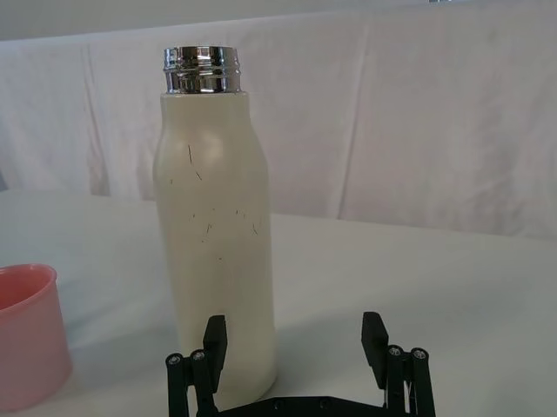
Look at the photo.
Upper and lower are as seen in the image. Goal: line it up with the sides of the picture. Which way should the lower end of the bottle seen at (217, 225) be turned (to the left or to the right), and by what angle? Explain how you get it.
Ends: lower (250, 403); upper (185, 46)
Result: Turn it to the left by 10 degrees

